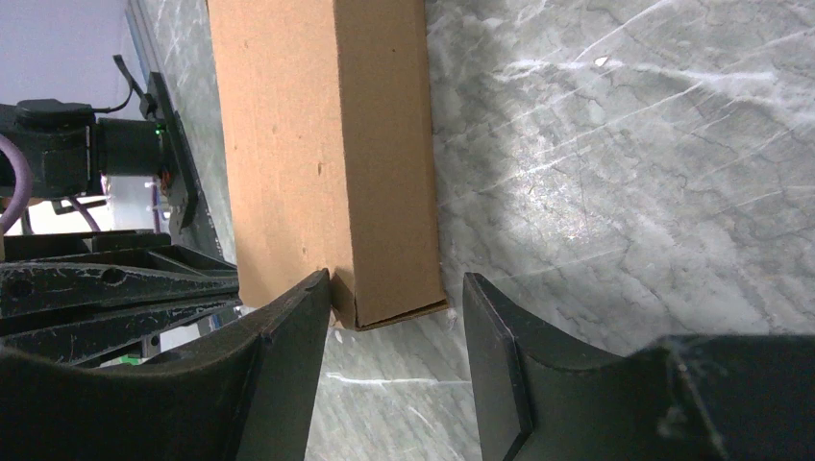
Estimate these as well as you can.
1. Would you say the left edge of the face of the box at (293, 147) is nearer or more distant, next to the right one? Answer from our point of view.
More distant.
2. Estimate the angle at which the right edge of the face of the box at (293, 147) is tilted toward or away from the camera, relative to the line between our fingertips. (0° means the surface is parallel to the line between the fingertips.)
Toward the camera by 43 degrees.
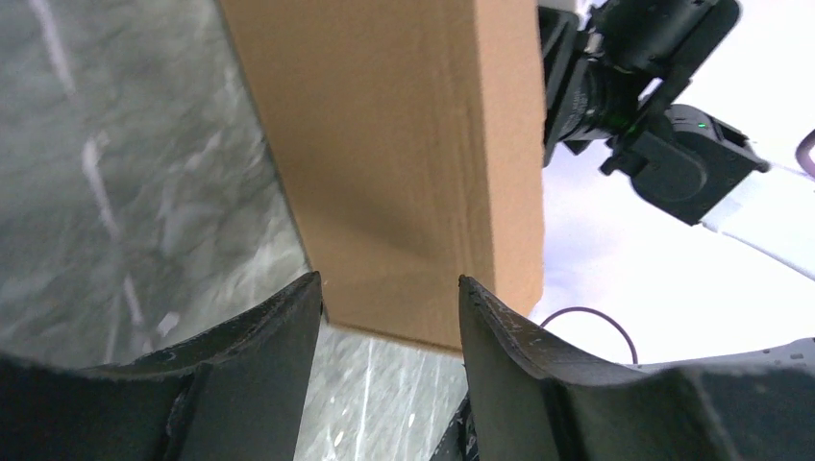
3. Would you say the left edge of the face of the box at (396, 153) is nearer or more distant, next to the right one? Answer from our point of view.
More distant.
